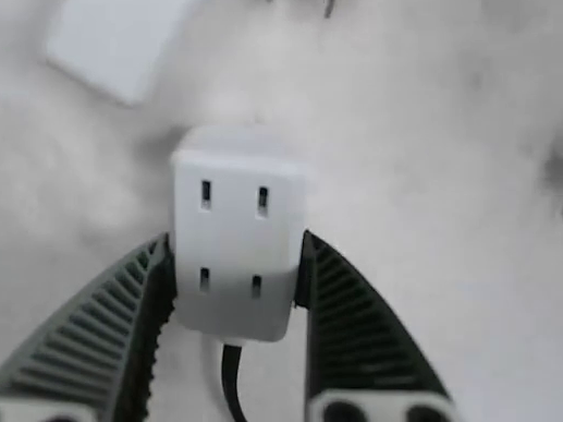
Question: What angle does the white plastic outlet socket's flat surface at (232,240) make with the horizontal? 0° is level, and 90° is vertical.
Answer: 15°

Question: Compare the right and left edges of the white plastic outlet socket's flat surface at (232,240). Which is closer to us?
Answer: Right

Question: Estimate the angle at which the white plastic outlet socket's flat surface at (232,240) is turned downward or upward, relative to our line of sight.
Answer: 32° down

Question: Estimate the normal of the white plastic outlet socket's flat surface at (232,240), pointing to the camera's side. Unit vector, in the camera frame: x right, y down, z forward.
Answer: [-0.11, 0.46, -0.88]

